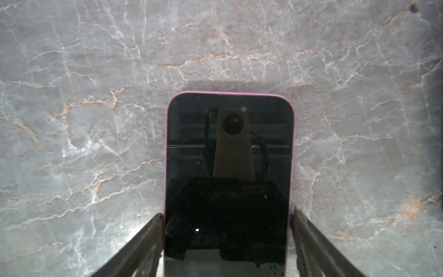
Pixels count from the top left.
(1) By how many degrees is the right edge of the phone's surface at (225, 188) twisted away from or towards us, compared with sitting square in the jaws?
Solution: away from us by 1 degree
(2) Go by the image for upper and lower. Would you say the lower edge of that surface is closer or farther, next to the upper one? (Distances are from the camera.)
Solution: farther
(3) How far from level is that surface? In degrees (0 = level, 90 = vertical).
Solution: 2 degrees
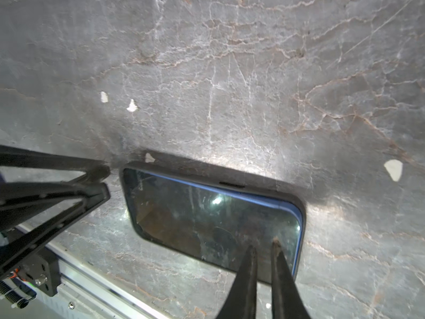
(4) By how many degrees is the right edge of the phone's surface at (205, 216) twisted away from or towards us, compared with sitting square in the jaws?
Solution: towards us by 16 degrees
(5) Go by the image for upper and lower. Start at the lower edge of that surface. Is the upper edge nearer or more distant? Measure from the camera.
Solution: nearer
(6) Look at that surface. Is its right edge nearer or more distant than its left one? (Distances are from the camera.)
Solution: nearer
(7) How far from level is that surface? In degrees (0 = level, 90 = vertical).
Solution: 2 degrees
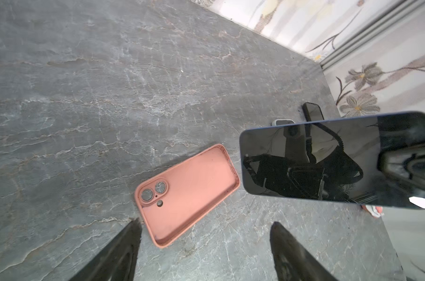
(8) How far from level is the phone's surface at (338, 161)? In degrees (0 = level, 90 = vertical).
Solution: 59 degrees
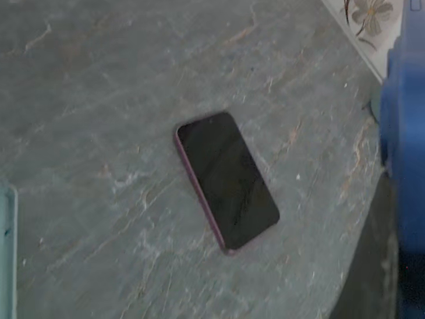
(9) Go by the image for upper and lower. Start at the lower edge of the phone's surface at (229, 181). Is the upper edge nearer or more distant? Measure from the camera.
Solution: more distant
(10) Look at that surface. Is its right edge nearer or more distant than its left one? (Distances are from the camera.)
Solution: more distant
